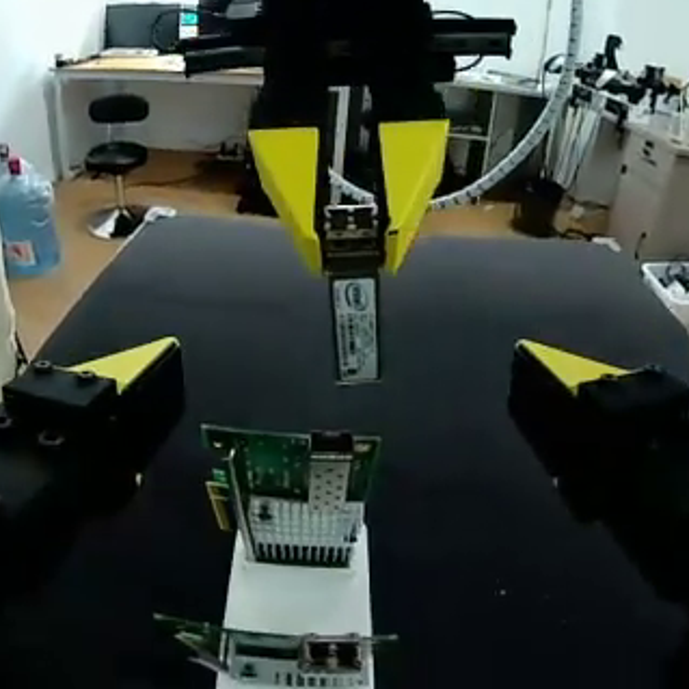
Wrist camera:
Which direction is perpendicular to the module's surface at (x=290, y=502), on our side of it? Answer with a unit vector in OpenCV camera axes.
x=-0.03, y=0.62, z=-0.79
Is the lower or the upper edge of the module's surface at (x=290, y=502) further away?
Lower.
